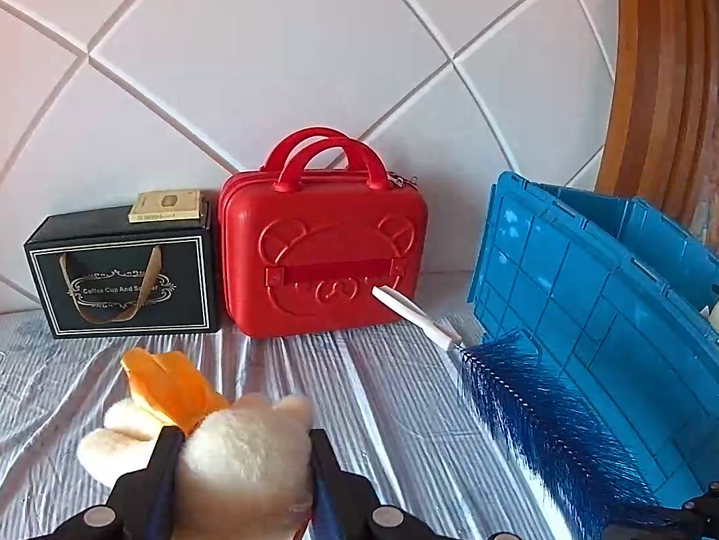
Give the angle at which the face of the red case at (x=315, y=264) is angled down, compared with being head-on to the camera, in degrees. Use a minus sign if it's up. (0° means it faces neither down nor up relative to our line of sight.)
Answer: 28
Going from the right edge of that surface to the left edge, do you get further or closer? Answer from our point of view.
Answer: closer
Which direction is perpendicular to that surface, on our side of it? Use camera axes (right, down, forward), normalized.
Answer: (0.38, 0.47, -0.80)
